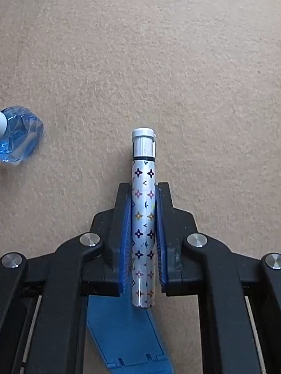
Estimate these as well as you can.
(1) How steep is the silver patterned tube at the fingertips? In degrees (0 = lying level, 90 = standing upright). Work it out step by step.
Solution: Ends: upper [142, 128]; lower [143, 308]
Axis, lower to upper (right, down, forward): [0.00, -0.99, 0.11]
Up: [-0.06, -0.03, -1.00]
Result: 4 deg.
